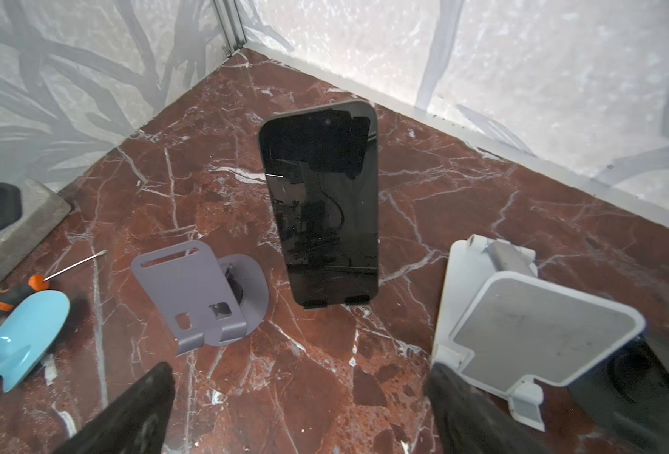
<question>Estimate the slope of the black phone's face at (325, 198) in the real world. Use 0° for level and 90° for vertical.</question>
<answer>61°</answer>
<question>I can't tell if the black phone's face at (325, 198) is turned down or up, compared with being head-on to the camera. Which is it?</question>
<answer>down</answer>
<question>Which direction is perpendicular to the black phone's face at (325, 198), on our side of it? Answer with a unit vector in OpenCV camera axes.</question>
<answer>[0.08, 0.53, -0.85]</answer>
